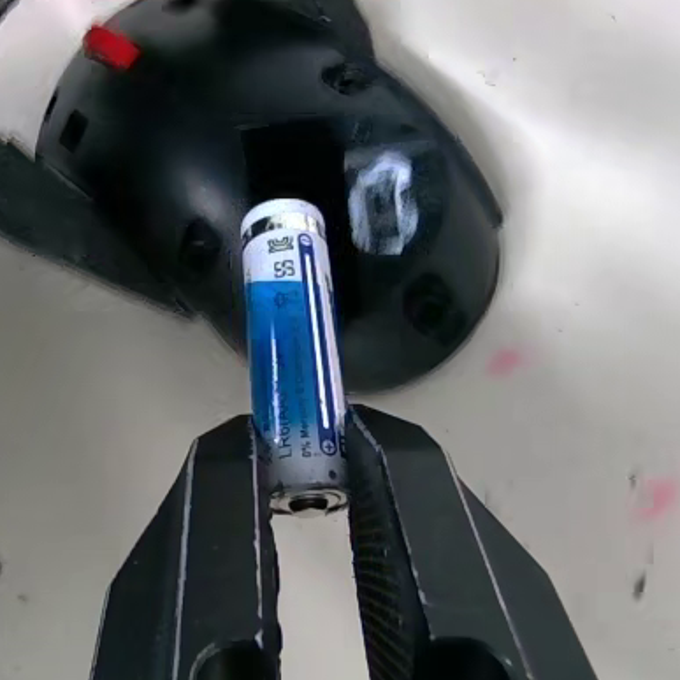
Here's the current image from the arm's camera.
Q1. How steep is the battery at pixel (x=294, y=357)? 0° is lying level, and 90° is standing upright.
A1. 16°

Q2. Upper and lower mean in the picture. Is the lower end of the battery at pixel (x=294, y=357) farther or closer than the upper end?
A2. closer

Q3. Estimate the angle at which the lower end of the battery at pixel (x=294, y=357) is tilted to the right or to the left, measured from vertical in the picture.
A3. right by 7°

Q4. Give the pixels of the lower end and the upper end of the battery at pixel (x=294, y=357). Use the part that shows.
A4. (x=312, y=513) and (x=275, y=199)

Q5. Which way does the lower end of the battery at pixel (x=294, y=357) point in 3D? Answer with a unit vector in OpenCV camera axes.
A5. (0.14, 0.83, -0.54)

